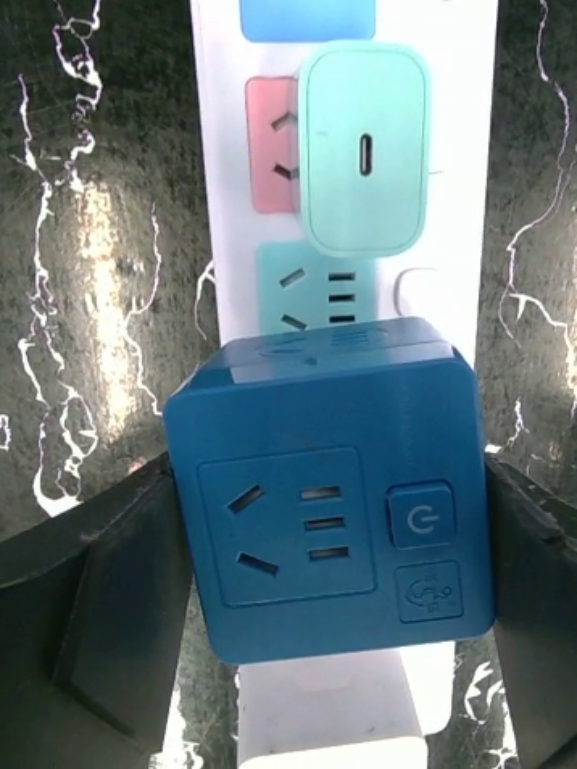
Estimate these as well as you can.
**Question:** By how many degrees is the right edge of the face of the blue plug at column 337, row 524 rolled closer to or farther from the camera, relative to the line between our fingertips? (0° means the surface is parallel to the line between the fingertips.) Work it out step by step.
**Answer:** Normal (right, down, forward): (-0.07, 0.20, -0.98)
Line between the fingertips: (1.00, 0.01, -0.09)
Result: Farther by 2°.

